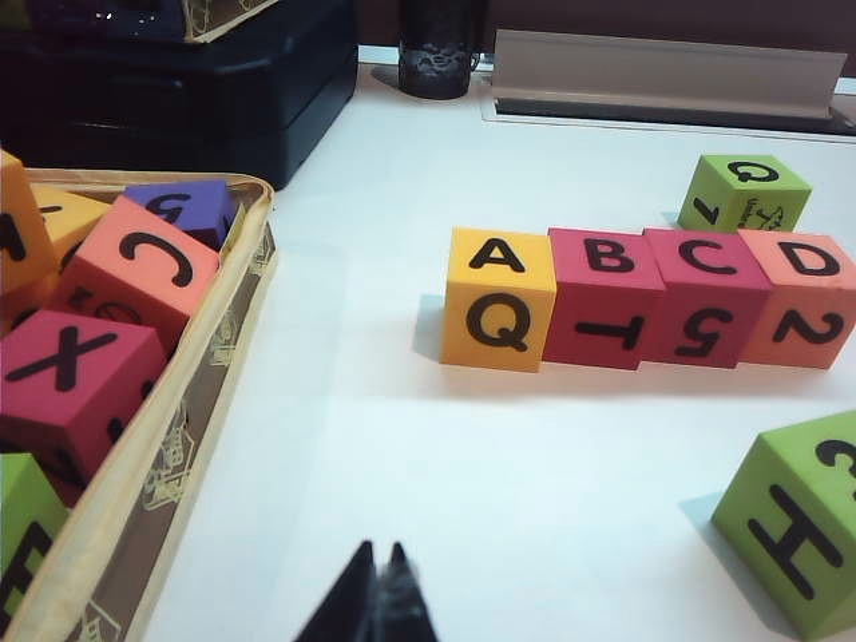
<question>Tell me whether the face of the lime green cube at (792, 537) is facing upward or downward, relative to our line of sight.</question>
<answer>Down.</answer>
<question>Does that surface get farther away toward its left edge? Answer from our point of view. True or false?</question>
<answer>True.</answer>
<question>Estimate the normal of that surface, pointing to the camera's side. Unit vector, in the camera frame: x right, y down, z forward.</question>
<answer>x=-0.95, y=0.15, z=-0.27</answer>
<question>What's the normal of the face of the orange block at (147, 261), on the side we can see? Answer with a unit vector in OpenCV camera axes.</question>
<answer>x=0.62, y=-0.61, z=-0.49</answer>
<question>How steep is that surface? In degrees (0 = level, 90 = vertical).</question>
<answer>36°.</answer>
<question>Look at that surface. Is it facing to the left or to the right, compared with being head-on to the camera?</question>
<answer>Right.</answer>
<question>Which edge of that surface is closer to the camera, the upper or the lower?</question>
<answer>Lower.</answer>
